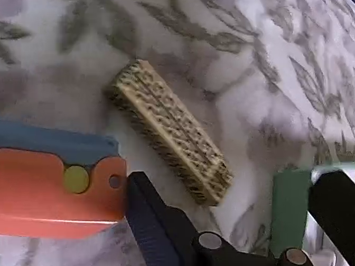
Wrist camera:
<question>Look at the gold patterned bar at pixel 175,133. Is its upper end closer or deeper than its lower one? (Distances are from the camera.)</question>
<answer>Closer</answer>
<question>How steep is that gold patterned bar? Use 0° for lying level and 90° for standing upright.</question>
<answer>0 degrees</answer>
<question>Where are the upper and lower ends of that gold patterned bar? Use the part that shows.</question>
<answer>120,72 and 226,195</answer>
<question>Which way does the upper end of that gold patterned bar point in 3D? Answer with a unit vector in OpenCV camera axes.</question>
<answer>(-0.63, -0.70, -0.34)</answer>
